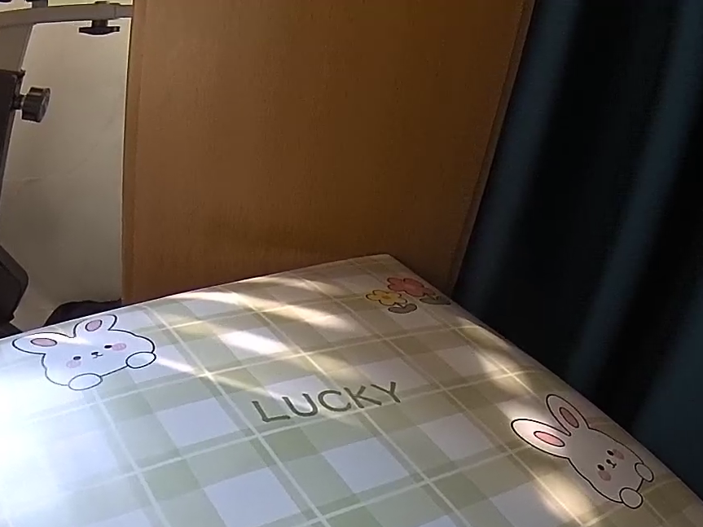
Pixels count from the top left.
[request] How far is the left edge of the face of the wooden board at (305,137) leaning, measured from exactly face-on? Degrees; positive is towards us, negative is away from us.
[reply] 4
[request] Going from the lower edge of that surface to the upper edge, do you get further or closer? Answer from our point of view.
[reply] Closer.
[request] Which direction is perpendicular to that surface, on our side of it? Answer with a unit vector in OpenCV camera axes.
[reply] (0.13, 0.42, -0.90)
